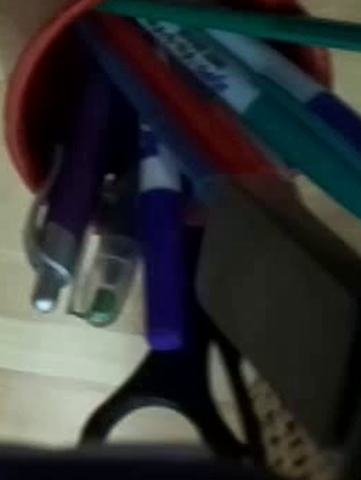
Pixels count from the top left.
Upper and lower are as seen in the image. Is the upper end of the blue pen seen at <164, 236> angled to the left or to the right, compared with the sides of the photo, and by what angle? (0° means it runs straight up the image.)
4 degrees left

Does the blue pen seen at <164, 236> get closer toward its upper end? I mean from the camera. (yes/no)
No

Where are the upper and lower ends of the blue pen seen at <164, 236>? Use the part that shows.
<156, 126> and <172, 350>

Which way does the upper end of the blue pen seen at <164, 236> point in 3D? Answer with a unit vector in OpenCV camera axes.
[-0.04, -0.94, 0.33]

